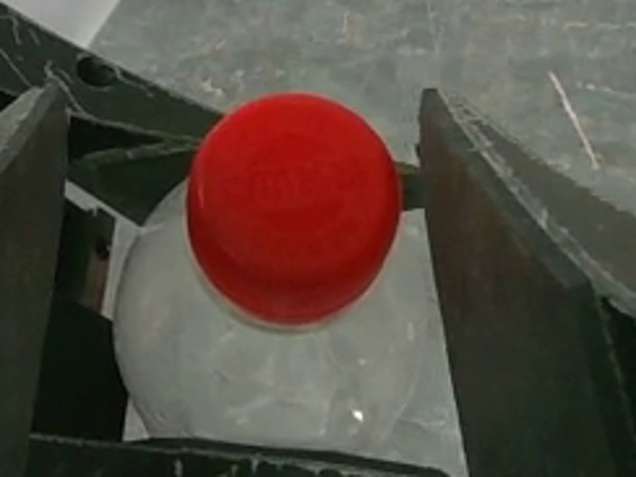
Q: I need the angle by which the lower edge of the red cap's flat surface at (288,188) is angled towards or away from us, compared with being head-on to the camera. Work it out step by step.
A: Normal (right, down, forward): [0.04, -0.23, -0.97]
Result: 16 degrees towards
